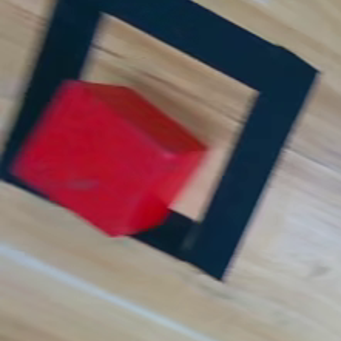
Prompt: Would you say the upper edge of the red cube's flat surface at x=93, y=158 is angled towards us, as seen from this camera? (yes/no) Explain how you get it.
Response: Normal (right, down, forward): (-0.36, 0.14, -0.92)
Result: yes

